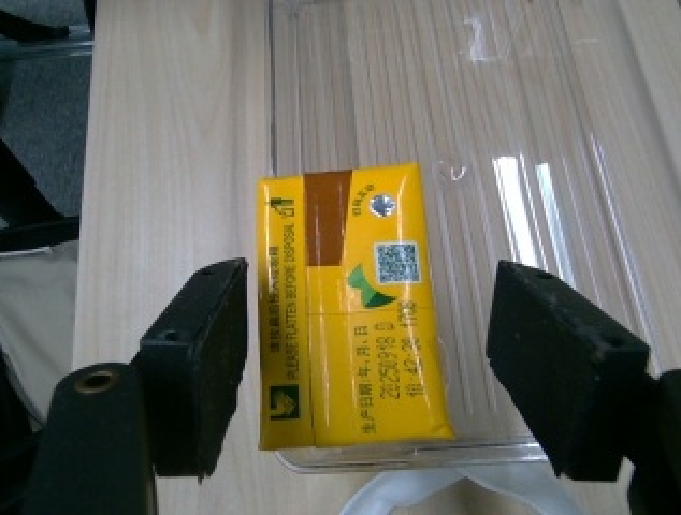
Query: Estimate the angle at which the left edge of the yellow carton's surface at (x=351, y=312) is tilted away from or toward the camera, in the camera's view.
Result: away by 2°
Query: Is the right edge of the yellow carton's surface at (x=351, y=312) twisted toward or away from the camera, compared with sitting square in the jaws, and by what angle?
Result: toward by 5°
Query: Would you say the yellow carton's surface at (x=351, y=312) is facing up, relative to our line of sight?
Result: yes
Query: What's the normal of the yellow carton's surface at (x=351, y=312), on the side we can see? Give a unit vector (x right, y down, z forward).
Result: [-0.05, -0.32, -0.95]
